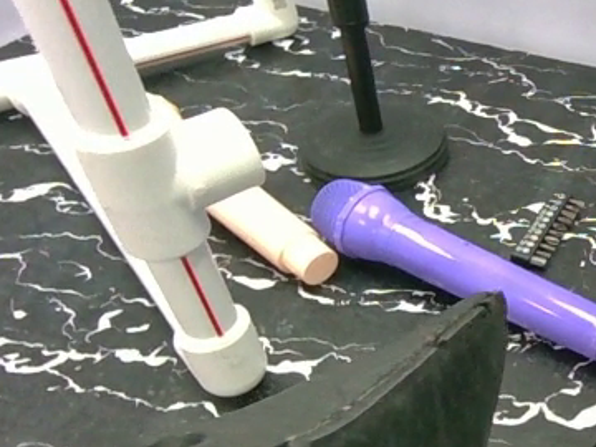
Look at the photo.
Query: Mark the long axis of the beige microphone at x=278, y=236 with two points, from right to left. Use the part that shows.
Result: x=329, y=276 and x=225, y=193
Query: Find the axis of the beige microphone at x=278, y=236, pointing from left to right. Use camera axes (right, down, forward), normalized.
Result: [0.58, 0.51, -0.64]
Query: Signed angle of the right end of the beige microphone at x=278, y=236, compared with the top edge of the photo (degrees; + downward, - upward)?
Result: 39
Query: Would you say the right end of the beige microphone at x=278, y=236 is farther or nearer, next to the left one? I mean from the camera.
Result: Nearer.
